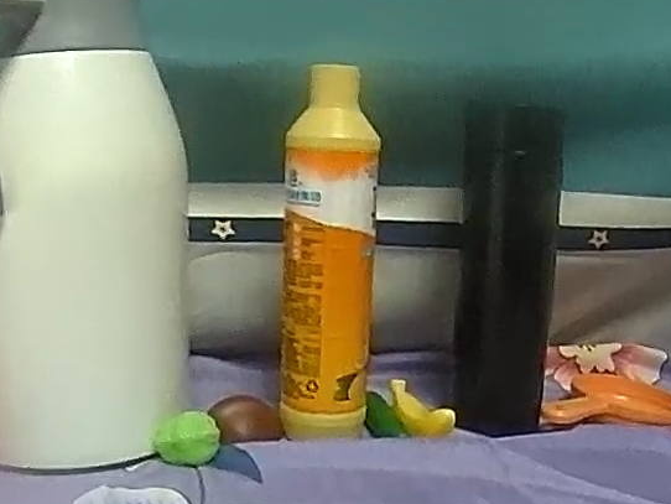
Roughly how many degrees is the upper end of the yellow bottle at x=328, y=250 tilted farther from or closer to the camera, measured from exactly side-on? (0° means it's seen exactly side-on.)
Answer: 6 degrees closer to the camera.
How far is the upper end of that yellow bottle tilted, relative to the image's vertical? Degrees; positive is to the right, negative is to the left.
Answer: 2
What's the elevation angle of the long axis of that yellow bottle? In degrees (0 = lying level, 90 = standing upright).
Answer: 87 degrees.
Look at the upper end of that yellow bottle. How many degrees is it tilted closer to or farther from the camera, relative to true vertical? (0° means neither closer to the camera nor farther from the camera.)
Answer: 3 degrees farther from the camera.
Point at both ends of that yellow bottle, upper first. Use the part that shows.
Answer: x=334, y=65 and x=320, y=439
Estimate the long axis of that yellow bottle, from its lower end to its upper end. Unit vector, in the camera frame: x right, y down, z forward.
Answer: [0.04, -0.99, -0.11]
